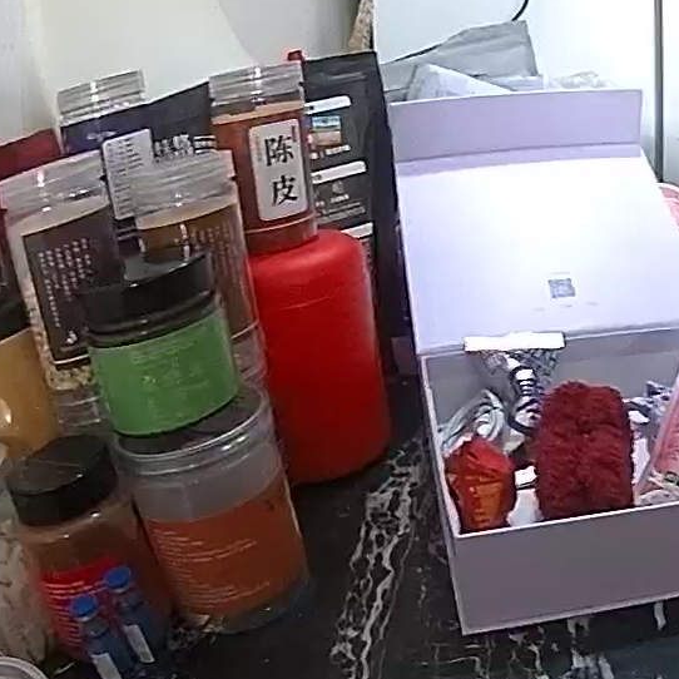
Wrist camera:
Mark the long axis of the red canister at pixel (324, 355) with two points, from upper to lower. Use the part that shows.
(308, 232) and (343, 477)
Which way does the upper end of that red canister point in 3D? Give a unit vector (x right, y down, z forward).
(-0.14, -0.95, -0.29)
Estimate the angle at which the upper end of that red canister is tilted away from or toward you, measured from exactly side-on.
toward by 18 deg
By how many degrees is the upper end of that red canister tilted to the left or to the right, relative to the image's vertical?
left by 8 deg
